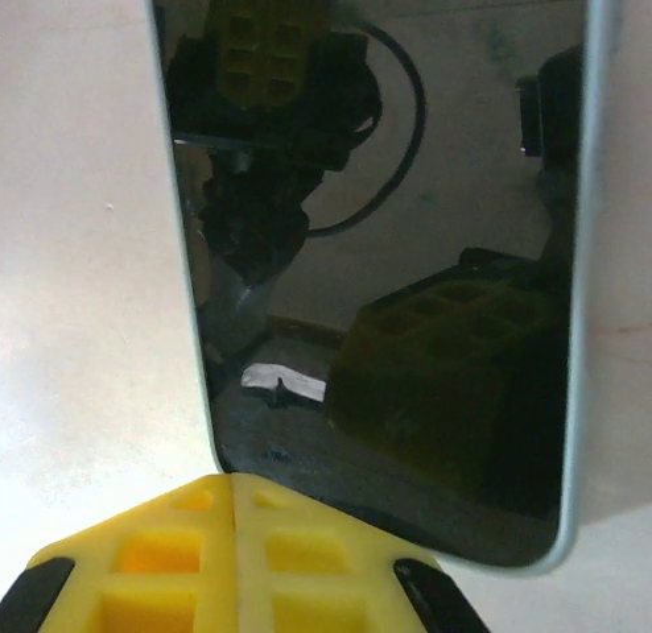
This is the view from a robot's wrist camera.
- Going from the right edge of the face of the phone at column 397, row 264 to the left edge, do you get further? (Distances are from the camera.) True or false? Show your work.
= Normal (right, down, forward): [-0.39, 0.27, -0.88]
Result: True
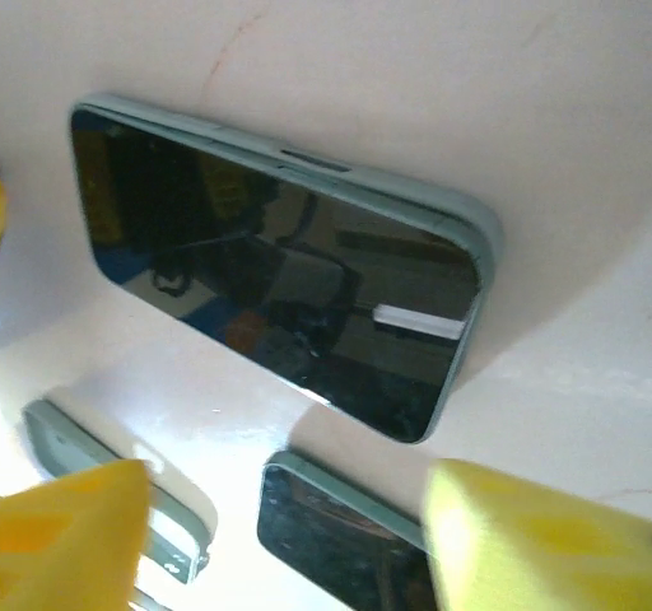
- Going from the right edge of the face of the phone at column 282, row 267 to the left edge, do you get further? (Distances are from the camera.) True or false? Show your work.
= Normal (right, down, forward): [-0.50, 0.45, -0.74]
Result: True
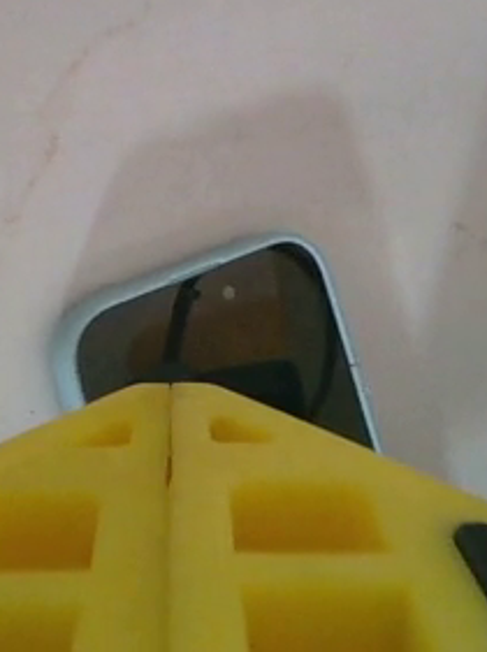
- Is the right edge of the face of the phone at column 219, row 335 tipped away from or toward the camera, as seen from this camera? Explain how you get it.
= Normal (right, down, forward): [0.51, -0.01, -0.86]
Result: Away
